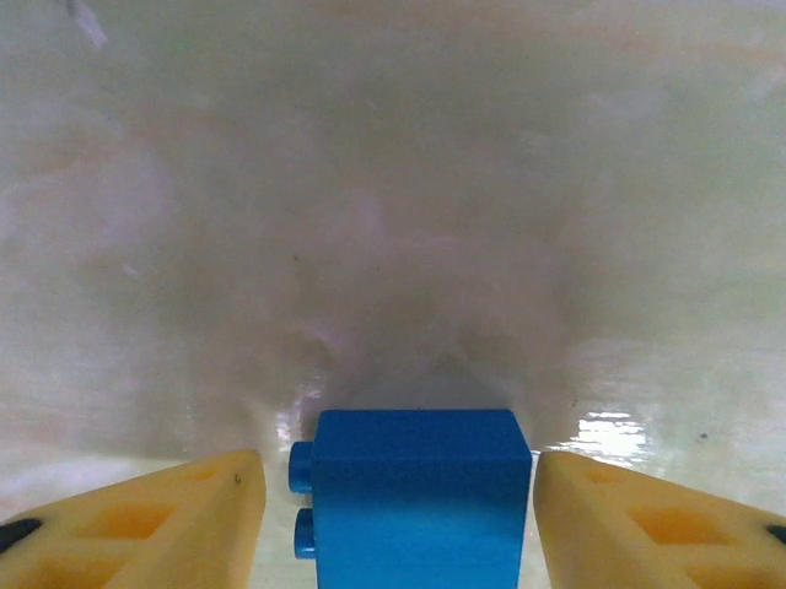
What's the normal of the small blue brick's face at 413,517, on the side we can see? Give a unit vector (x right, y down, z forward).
x=0.00, y=0.27, z=-0.96
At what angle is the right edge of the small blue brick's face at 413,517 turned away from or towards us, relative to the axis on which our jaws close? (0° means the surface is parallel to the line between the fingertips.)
1° away from us
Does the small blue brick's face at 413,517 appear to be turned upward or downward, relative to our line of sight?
downward
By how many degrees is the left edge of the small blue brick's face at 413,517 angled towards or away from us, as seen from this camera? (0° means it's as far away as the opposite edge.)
2° towards us
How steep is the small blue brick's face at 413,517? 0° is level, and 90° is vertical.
3°
